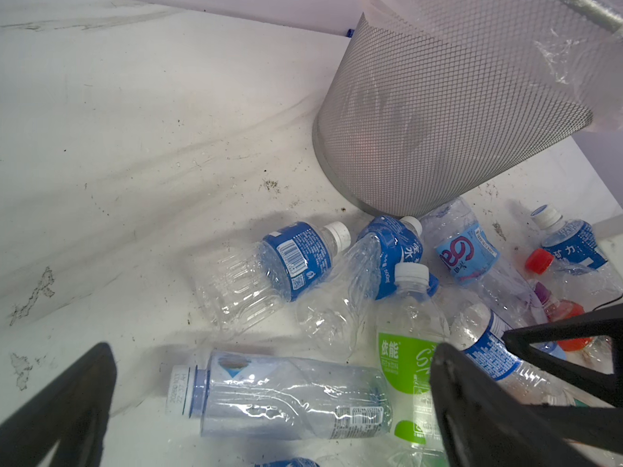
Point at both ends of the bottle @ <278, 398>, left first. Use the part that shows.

<167, 394> and <390, 403>

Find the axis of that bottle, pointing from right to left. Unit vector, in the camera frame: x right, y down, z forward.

[-0.93, -0.13, -0.34]

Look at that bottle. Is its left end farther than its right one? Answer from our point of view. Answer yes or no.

no

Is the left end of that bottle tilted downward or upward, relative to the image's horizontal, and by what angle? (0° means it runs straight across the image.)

upward by 3°

